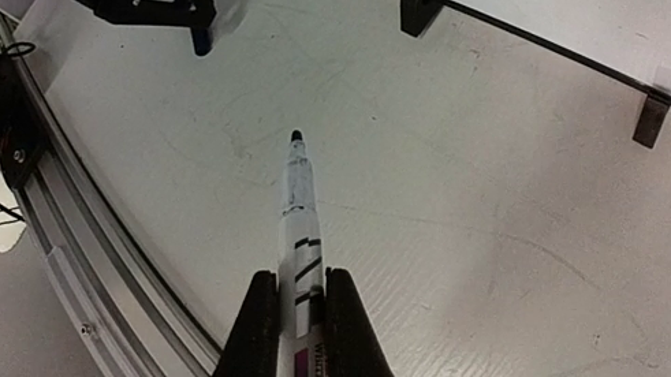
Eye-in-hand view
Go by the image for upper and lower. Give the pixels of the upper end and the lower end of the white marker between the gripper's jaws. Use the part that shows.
(299, 131) and (302, 376)
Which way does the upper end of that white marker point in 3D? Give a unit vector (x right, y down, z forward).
(-0.07, -0.70, 0.71)
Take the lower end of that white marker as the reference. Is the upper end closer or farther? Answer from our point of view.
Farther
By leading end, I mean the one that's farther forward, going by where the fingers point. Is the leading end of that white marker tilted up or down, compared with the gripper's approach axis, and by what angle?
1 degree up
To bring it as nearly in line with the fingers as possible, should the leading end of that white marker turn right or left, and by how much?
Turn it 1 degree right
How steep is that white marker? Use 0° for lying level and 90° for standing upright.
29 degrees
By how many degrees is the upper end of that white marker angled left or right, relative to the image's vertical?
1 degree left
